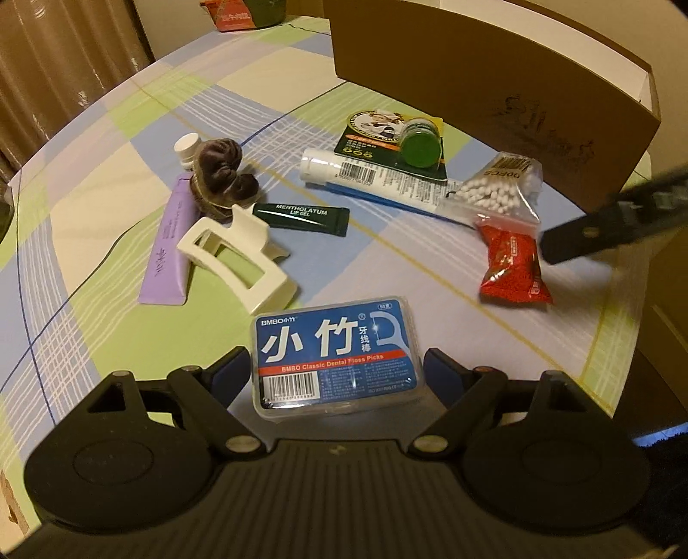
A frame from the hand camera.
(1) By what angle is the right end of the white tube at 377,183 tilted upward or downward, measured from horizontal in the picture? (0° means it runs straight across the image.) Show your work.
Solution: Ends: right 453,208; left 300,162
Result: downward by 17°
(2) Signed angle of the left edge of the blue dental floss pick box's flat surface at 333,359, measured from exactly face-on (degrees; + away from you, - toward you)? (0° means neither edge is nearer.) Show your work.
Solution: Normal (right, down, forward): [-0.08, -0.47, -0.88]
Result: 7
